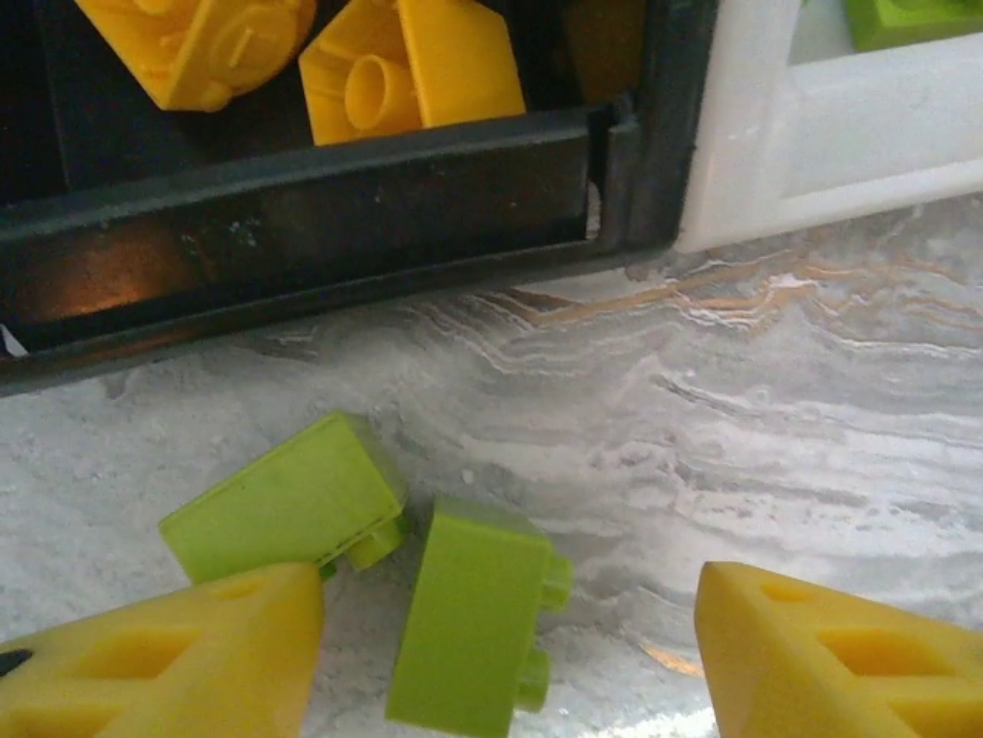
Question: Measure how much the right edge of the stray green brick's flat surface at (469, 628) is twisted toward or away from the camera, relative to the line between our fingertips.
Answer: 6° away from the camera.

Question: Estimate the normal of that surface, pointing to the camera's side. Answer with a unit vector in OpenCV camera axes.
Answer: (0.07, -0.12, -0.99)

